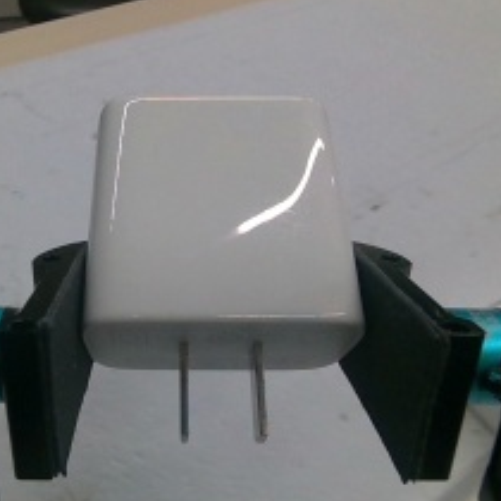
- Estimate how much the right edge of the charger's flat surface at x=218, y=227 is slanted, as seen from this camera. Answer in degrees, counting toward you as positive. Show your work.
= Normal (right, down, forward): x=0.14, y=-0.48, z=-0.87
Result: -5
